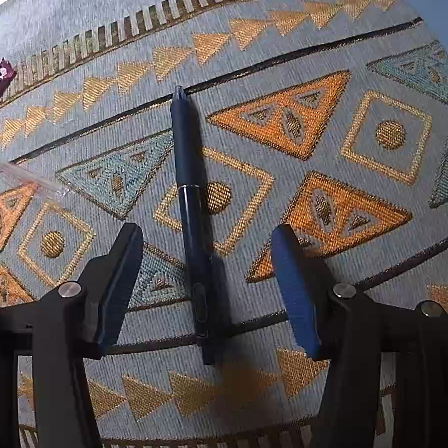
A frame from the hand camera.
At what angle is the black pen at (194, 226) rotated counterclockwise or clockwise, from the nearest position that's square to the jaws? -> 7 degrees counterclockwise
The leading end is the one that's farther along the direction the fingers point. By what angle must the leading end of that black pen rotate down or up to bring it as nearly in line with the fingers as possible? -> turn it 53 degrees down
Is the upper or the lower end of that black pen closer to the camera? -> lower
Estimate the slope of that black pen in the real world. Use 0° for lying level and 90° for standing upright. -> 0 degrees
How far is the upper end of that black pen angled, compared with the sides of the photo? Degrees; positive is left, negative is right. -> 5
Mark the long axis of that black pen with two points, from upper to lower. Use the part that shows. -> (182, 86) and (209, 364)
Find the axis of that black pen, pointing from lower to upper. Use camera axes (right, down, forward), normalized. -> [-0.12, -0.98, 0.15]
